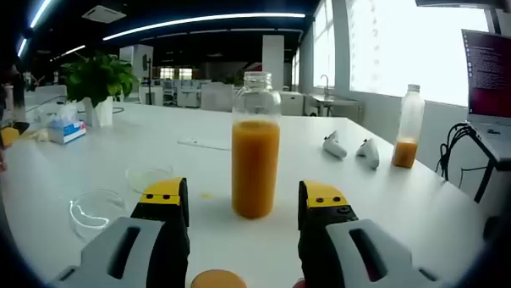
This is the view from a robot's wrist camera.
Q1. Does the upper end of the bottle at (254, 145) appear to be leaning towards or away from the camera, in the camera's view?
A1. towards the camera

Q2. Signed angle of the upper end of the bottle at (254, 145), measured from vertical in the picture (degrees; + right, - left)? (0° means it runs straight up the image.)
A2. 2

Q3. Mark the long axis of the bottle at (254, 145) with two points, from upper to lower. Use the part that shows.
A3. (257, 72) and (251, 218)

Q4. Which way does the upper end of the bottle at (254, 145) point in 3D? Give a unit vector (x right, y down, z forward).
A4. x=0.04, y=-0.96, z=-0.28

